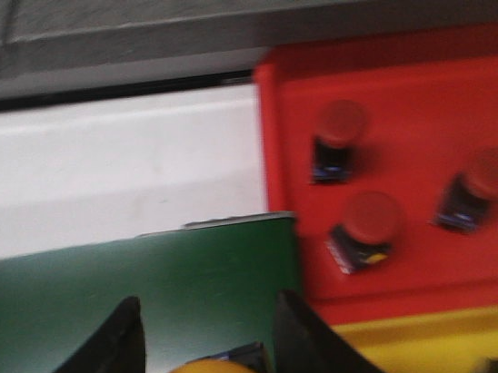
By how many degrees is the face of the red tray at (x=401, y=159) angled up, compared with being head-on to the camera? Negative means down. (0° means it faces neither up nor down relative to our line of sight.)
31
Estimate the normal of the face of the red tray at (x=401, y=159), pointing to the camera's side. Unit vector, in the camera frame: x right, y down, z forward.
(-0.04, -0.45, -0.89)
